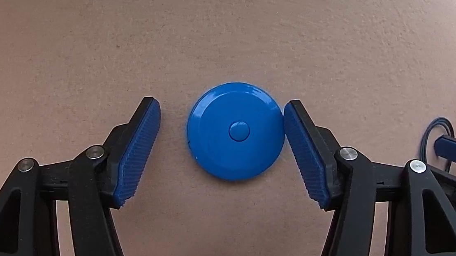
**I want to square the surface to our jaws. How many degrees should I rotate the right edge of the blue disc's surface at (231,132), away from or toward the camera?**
turn it toward the camera by 6 degrees

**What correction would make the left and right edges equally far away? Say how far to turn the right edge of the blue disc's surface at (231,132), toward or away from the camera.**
turn it toward the camera by 9 degrees

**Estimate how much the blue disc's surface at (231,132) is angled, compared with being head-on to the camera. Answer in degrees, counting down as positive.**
1

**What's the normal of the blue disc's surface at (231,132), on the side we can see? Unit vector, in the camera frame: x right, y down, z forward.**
(0.15, -0.01, -0.99)

